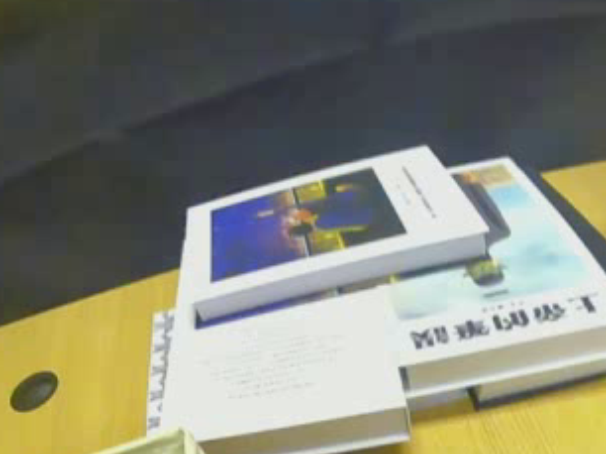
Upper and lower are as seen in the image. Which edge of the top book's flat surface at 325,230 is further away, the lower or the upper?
the upper edge

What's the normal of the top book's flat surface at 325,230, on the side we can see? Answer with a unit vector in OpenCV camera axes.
x=-0.26, y=-0.81, z=-0.52

